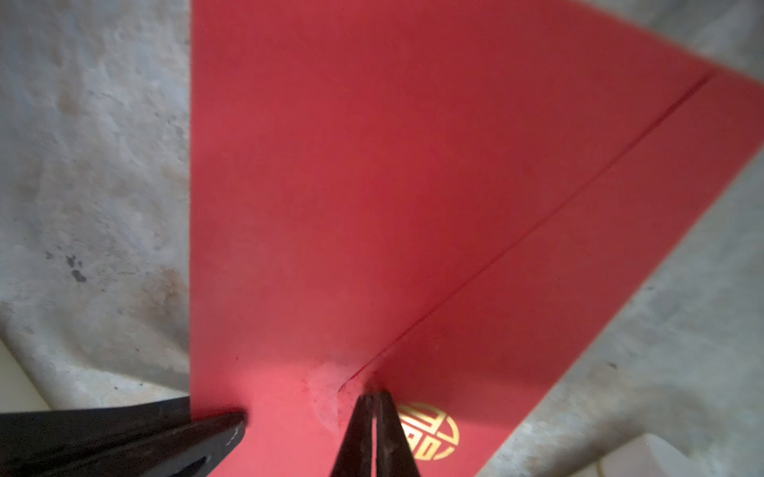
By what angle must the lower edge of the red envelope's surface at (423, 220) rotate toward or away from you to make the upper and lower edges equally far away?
turn it toward me by 14°
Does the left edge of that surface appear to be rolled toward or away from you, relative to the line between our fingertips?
away
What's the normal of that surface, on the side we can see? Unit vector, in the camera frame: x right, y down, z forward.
[-0.15, 0.30, -0.94]
